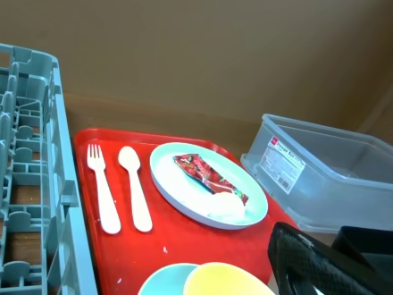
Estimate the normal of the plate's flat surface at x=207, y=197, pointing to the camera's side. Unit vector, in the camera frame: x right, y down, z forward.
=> [0.36, -0.79, -0.49]
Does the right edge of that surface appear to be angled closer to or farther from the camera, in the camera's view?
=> Farther from the camera
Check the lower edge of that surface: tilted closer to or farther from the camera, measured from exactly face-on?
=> Closer to the camera
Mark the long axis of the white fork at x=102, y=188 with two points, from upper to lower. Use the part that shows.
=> x=92, y=144 and x=113, y=234
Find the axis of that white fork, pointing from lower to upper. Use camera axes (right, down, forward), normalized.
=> [-0.41, -0.57, 0.71]
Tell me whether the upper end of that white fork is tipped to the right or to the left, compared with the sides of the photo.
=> To the left
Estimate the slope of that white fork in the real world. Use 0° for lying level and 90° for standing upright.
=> 1°
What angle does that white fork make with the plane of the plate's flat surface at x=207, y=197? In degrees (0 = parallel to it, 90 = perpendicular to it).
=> 3°
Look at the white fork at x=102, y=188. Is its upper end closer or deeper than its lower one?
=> Deeper
